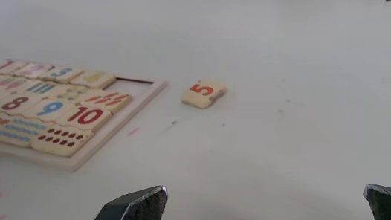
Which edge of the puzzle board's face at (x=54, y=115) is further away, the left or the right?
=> the left edge
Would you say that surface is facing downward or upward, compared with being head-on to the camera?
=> upward
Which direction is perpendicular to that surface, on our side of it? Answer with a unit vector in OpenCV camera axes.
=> (-0.13, -0.85, -0.52)
